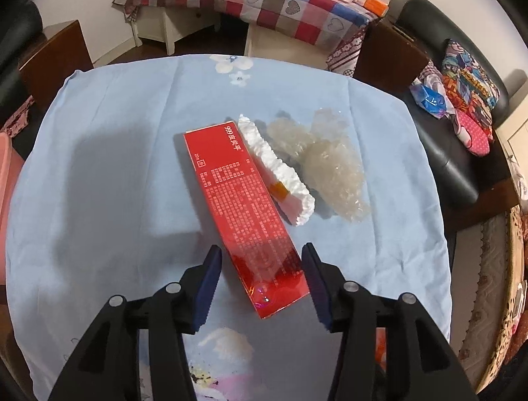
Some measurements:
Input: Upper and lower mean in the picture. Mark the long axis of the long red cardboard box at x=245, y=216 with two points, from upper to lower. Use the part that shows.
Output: x=205, y=124 and x=288, y=306
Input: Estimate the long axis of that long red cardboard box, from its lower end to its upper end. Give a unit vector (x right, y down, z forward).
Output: (-0.43, -0.88, 0.19)
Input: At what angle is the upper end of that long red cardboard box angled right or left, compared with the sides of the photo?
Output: left by 25°
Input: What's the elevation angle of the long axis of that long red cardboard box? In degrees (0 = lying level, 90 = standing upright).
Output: 1°
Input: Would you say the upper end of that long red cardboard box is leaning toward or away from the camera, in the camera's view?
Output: away from the camera
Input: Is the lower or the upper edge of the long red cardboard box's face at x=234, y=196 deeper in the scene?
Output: the upper edge
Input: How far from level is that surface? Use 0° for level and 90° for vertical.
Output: 1°
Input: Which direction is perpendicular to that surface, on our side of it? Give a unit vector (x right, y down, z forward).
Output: (0.18, -0.31, -0.93)
